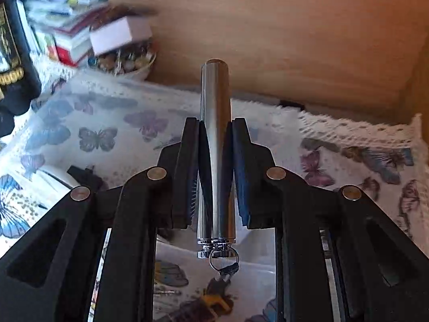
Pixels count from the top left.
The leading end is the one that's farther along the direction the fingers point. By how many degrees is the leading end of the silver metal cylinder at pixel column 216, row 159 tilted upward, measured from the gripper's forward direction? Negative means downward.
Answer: 33
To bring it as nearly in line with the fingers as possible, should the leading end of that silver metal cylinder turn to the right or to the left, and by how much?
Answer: 0 deg.
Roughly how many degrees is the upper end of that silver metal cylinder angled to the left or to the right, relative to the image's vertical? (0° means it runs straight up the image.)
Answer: 0 deg.
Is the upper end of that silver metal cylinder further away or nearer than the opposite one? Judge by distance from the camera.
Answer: Further away.
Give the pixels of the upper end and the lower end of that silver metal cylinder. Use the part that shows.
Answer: column 215, row 59 and column 216, row 257
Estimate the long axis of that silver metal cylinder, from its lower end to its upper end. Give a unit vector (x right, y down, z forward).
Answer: (0.00, -0.94, 0.35)
